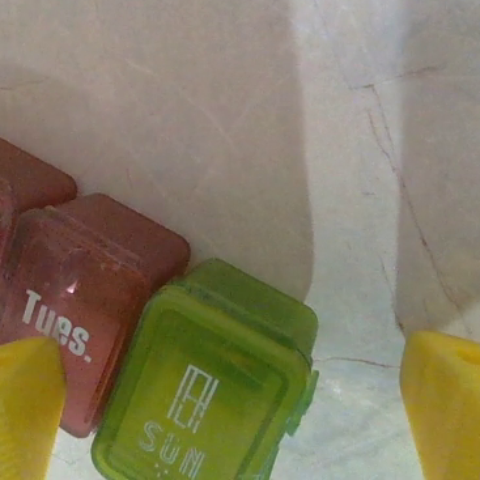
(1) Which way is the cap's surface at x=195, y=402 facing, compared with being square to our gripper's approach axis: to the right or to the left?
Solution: to the left
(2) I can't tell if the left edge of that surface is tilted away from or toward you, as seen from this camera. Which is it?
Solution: away from me
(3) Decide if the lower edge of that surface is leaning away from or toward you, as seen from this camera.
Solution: away from me
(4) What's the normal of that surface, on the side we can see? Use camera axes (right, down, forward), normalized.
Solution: (-0.29, 0.26, -0.92)
